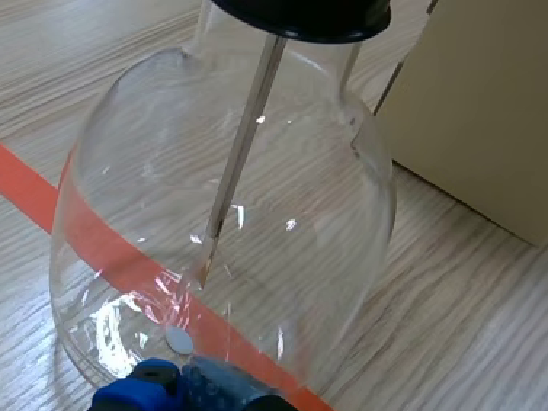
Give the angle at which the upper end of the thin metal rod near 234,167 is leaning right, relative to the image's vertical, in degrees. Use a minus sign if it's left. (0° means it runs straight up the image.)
18
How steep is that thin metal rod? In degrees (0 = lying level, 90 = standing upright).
71 degrees
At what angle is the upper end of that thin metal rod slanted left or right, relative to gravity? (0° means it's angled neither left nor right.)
Right by 2 degrees
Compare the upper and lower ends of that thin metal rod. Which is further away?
The lower end
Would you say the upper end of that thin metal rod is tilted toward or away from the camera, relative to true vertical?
Away from the camera
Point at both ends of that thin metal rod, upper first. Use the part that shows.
277,35 and 197,282
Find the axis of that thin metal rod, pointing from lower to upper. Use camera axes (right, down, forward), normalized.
(0.32, -0.89, -0.33)
